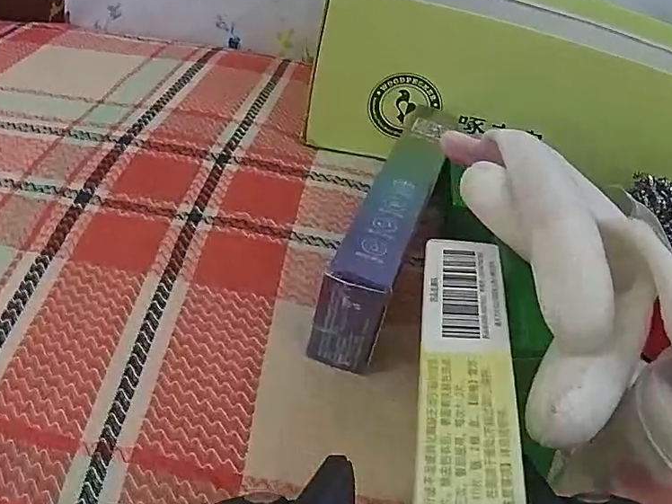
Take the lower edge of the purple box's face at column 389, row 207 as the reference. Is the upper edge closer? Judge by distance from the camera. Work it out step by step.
Normal (right, down, forward): (0.18, -0.79, -0.59)
Result: no
